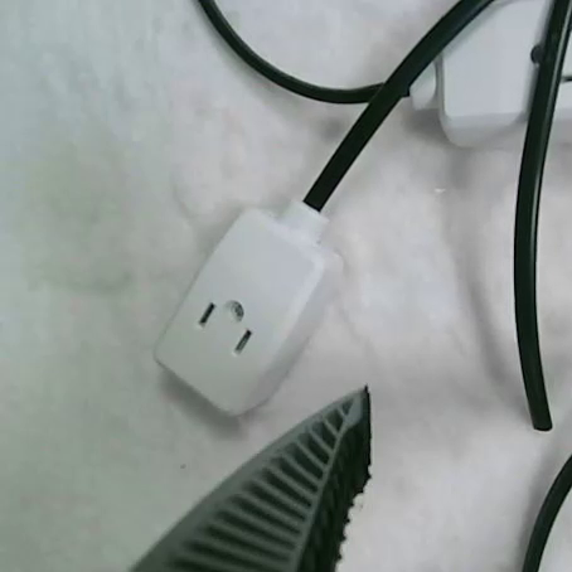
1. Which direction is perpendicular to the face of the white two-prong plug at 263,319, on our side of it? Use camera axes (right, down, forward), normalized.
(-0.37, 0.05, -0.93)
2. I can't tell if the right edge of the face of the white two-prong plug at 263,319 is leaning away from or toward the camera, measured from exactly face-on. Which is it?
toward the camera
